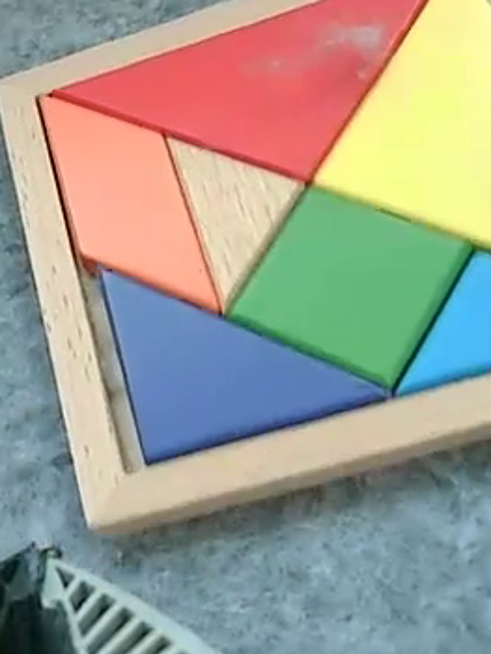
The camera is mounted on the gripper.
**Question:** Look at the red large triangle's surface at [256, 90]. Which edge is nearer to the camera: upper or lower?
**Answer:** lower

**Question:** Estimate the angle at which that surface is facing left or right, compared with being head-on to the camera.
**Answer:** left by 7 deg

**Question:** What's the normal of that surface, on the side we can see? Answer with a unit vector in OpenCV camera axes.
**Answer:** [-0.07, -0.50, -0.87]

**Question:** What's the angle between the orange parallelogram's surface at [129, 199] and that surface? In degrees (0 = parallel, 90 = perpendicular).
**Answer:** 2 deg

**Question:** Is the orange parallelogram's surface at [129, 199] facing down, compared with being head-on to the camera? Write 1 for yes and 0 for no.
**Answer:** 0

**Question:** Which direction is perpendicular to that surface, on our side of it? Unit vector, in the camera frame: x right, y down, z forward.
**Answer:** [-0.04, -0.50, -0.87]

